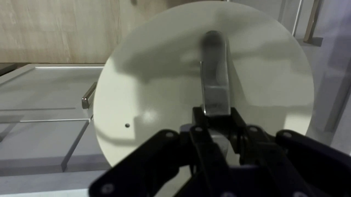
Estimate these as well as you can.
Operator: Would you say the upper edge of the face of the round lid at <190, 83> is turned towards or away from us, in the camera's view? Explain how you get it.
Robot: Normal (right, down, forward): [0.07, 0.29, -0.95]
Result: Towards us
